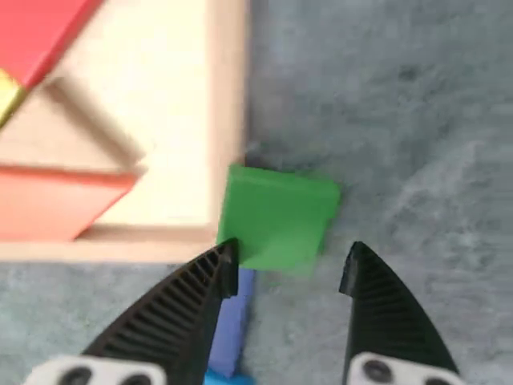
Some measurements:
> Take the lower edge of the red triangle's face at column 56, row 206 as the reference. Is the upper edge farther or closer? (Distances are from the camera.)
closer
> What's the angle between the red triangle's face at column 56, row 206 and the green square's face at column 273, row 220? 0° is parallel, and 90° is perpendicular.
2 degrees
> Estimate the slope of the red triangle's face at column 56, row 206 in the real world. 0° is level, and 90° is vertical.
2 degrees
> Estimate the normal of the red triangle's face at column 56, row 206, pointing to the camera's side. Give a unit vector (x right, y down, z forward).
(-0.02, 0.51, -0.86)
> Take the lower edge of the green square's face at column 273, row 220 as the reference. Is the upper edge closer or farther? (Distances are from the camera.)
closer
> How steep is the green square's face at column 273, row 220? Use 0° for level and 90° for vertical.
1 degree
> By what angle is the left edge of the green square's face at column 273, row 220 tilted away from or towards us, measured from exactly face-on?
0 degrees
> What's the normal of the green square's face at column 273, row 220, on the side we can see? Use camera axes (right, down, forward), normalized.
(-0.04, 0.49, -0.87)
